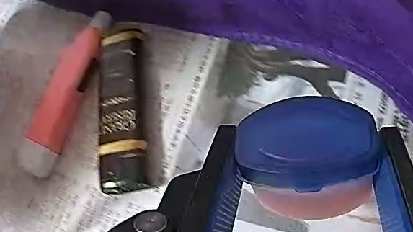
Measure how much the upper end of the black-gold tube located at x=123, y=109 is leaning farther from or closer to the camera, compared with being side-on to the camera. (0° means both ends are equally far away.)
farther by 28°
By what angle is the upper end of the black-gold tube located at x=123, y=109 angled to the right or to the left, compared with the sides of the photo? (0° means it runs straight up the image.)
0°
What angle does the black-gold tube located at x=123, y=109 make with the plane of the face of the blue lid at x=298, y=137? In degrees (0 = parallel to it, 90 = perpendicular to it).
14°
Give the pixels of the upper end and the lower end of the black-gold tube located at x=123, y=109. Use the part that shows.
x=125, y=25 and x=124, y=194
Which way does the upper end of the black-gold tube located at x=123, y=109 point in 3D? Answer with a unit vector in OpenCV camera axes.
(-0.08, -0.89, 0.44)
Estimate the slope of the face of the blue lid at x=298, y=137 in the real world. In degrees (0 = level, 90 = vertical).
16°
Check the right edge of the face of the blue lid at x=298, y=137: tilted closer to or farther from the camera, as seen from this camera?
closer
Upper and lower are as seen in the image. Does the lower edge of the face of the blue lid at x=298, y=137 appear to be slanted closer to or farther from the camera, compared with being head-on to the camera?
closer
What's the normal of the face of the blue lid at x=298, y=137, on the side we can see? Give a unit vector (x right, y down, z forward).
(-0.29, -0.61, -0.73)
